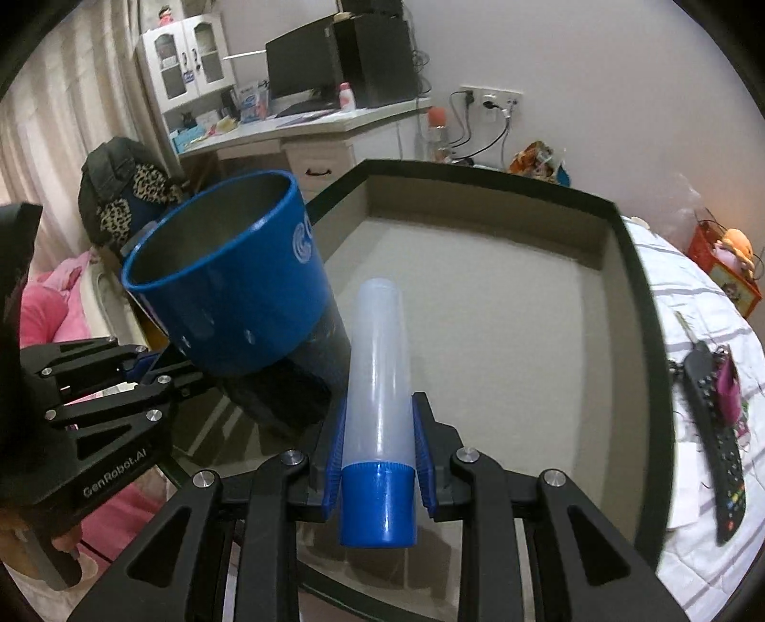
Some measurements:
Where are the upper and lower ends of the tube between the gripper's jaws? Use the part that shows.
[378, 278] and [379, 548]
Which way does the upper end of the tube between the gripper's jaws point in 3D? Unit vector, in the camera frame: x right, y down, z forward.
(-0.01, -0.64, 0.77)
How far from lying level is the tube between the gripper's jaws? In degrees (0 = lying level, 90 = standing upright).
7 degrees.
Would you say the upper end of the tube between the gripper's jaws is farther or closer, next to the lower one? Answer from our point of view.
Farther.
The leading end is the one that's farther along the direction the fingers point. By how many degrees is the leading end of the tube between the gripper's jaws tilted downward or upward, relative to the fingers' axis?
28 degrees up.
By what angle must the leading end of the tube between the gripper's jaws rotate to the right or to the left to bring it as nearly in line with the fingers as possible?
0 degrees.
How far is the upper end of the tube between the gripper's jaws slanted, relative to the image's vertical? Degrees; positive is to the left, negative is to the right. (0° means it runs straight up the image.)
0
